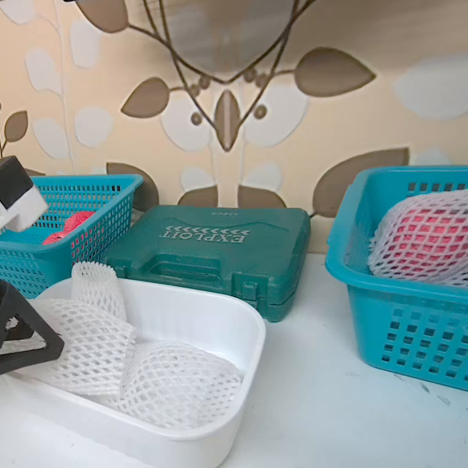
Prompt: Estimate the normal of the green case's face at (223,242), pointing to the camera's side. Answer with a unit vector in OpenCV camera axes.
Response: (-0.03, -0.90, -0.43)

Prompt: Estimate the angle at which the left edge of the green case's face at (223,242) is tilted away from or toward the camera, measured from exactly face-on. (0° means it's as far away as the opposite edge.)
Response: Away by 5 degrees

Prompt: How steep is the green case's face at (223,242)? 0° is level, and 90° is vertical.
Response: 1 degree

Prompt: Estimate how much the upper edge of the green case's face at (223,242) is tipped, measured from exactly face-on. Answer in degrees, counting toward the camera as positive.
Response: -63

